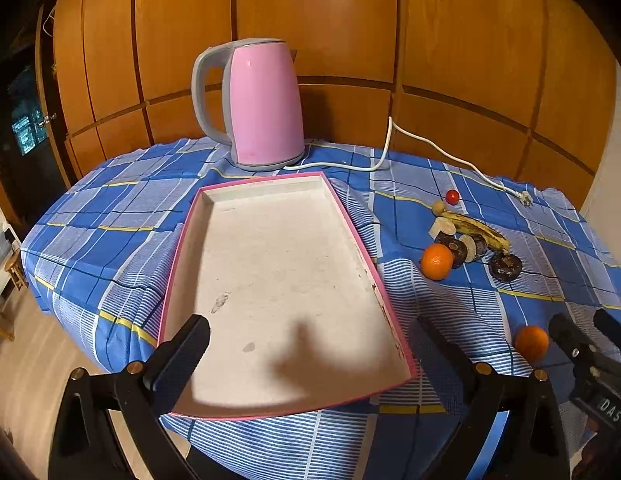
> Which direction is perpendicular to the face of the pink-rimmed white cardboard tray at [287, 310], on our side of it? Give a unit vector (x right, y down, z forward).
[-0.01, -0.74, -0.67]
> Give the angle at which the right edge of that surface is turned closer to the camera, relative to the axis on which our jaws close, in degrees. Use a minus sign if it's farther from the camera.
2
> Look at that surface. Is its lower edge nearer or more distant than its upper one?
nearer
